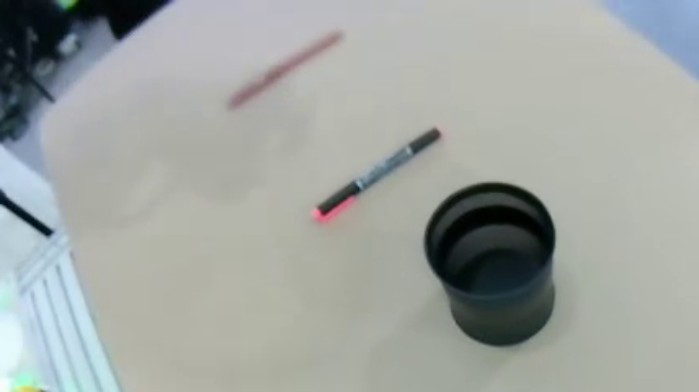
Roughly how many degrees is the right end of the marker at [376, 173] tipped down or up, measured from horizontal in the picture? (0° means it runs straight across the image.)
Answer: 35° up
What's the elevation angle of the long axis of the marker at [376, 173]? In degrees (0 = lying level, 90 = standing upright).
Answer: 0°
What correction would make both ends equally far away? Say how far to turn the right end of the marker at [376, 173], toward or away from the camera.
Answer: turn it 7° toward the camera
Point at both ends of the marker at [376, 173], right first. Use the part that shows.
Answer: [439, 130] and [315, 217]
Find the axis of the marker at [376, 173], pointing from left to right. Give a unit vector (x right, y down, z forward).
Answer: (0.81, -0.59, 0.07)
